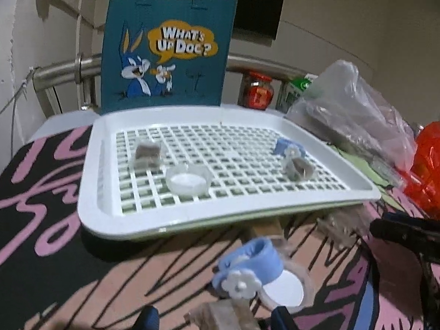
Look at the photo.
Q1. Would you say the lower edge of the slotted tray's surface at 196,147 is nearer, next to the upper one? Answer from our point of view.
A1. yes

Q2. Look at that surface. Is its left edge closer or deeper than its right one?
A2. closer

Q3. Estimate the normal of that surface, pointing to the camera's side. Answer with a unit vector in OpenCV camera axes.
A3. [0.16, -0.87, -0.46]

